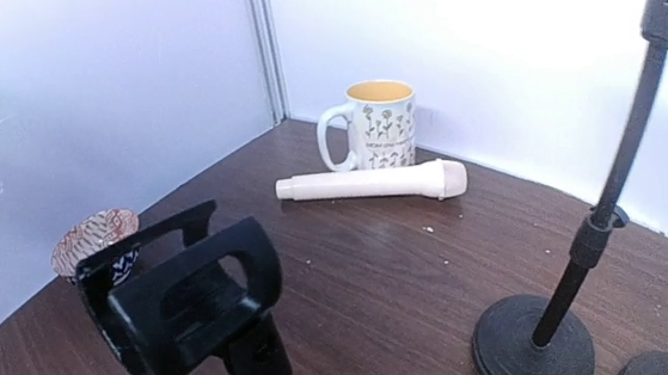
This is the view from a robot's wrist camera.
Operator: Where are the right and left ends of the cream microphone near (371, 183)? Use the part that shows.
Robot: (467, 179) and (276, 191)
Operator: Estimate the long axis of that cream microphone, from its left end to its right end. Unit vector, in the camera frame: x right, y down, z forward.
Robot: x=0.98, y=-0.08, z=-0.15
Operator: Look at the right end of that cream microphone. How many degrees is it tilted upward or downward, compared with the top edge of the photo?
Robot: 4° up
